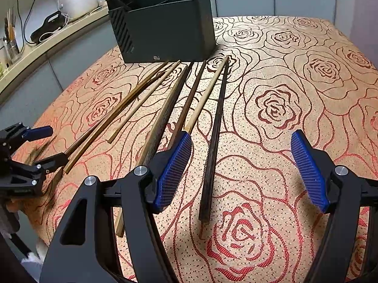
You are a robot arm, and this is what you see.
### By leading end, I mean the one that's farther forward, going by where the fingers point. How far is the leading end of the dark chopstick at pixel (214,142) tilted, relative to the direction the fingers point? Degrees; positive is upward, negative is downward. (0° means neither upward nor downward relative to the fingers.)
21

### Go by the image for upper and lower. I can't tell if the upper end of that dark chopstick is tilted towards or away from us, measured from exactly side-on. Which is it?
Away

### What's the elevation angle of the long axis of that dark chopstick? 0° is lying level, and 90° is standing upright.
0°

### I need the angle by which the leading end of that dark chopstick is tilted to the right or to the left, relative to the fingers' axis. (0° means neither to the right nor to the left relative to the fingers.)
1° right

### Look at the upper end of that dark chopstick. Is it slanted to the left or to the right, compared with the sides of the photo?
Right

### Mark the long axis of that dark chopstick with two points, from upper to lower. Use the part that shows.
(227,60) and (203,222)

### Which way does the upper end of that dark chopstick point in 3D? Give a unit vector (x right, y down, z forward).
x=0.22, y=-0.79, z=0.57

